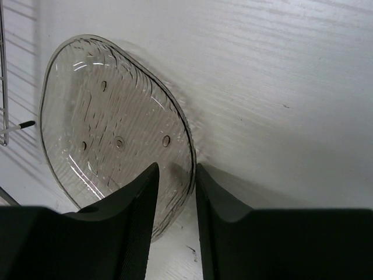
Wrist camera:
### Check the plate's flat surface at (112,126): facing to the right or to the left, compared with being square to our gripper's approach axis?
left

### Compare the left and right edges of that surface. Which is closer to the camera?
right

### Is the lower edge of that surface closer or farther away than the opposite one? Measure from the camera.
farther away

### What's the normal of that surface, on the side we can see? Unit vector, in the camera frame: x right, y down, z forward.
[-0.47, 0.25, -0.85]

